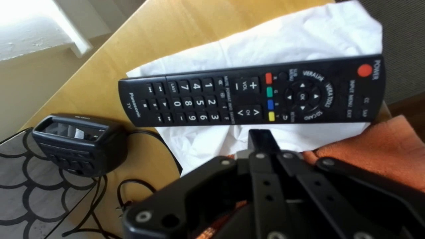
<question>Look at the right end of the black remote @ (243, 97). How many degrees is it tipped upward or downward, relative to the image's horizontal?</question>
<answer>3 degrees upward</answer>
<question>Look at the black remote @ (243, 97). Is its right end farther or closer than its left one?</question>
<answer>closer</answer>
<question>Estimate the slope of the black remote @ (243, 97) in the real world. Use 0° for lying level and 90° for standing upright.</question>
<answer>1 degree</answer>
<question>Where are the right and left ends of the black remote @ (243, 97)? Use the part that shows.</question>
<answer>(385, 90) and (119, 104)</answer>
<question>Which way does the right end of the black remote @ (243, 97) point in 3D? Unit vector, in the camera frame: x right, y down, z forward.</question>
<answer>x=0.94, y=-0.02, z=-0.34</answer>
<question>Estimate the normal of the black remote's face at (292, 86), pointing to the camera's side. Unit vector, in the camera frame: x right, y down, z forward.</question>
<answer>x=-0.30, y=0.50, z=-0.81</answer>
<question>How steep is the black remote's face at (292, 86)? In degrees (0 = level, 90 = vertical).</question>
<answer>5 degrees</answer>
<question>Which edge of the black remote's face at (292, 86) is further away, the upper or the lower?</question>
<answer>the lower edge</answer>
